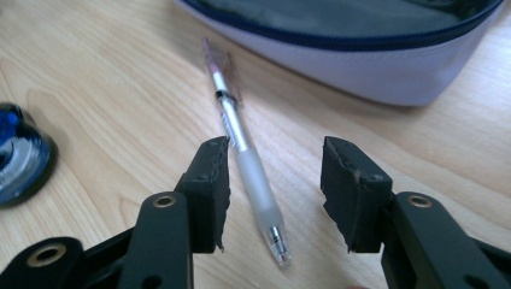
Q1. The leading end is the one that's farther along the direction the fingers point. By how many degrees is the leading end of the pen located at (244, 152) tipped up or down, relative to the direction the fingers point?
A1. 41° up

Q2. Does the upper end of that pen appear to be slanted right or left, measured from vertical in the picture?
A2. left

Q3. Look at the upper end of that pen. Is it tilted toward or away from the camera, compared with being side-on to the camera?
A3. away

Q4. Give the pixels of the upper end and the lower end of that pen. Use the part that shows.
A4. (203, 39) and (286, 266)

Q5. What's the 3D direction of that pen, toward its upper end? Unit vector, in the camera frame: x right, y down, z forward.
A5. x=-0.32, y=-0.81, z=0.50

